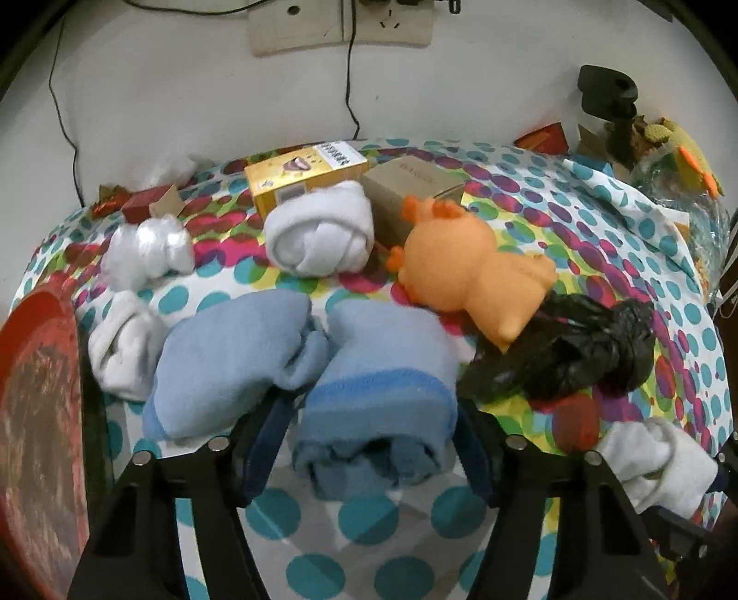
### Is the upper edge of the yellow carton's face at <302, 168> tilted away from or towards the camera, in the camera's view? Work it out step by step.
Normal (right, down, forward): x=0.00, y=-0.56, z=-0.83
Result: away from the camera

